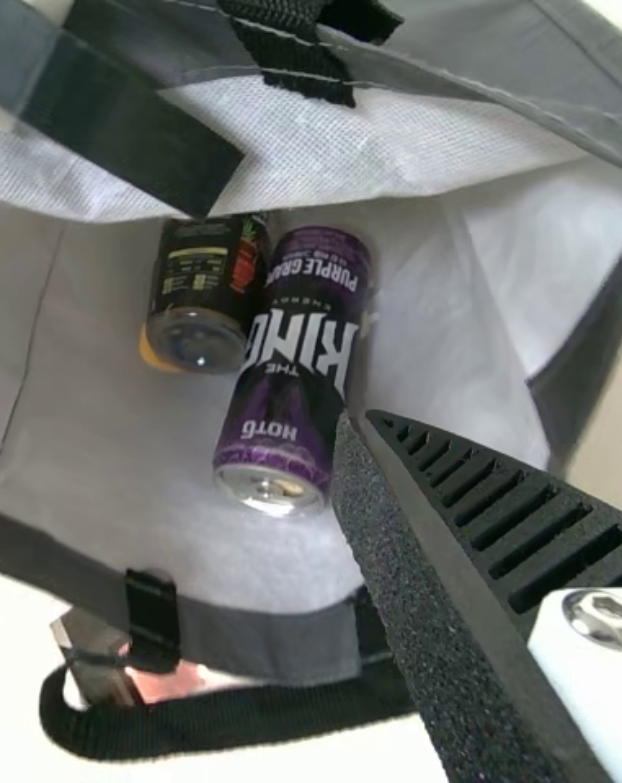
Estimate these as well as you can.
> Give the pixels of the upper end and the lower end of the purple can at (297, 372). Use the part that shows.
(331, 228) and (263, 512)
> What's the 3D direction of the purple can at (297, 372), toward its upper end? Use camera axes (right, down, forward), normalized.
[0.18, -0.83, 0.53]
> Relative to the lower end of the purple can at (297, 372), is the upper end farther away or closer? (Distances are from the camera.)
Farther away.
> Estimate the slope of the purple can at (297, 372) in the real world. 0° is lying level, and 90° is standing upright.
2 deg.
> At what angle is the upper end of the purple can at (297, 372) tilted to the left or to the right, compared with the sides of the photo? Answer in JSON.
{"direction": "right", "degrees": 14}
